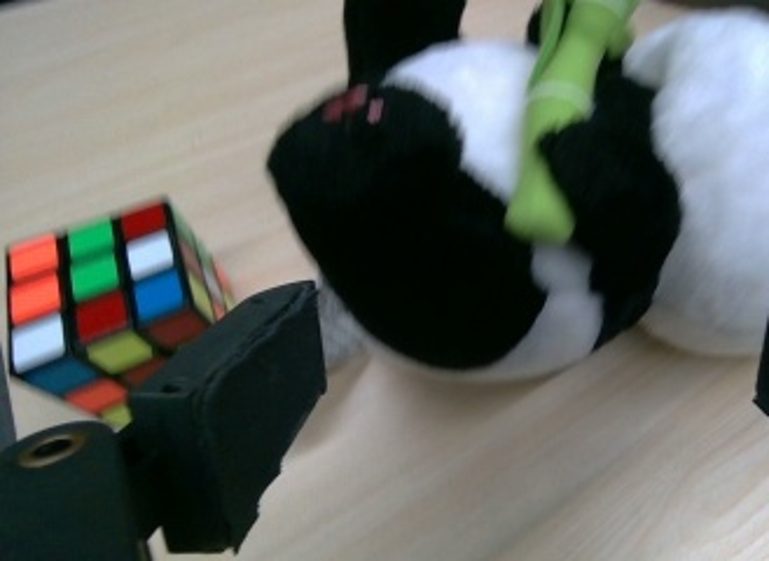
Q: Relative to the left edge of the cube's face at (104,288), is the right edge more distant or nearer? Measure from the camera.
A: Nearer.
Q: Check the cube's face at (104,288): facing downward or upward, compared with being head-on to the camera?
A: Up.
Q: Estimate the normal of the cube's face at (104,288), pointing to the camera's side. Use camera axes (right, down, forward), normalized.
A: x=-0.17, y=-0.53, z=-0.83
